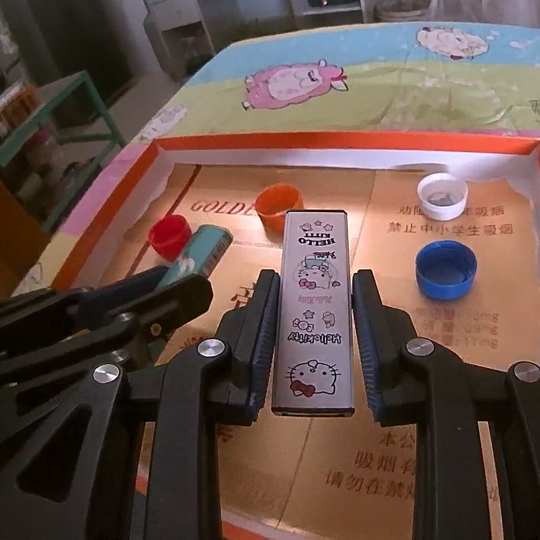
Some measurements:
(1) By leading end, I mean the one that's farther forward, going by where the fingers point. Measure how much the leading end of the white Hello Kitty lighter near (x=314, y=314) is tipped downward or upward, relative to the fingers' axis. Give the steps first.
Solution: Ends: upper (x=319, y=209); lower (x=310, y=417)
Axis, lower to upper (right, down, forward): [0.11, -0.89, 0.45]
Fingers: [0.13, -0.47, 0.87]
Result: 35 degrees up.
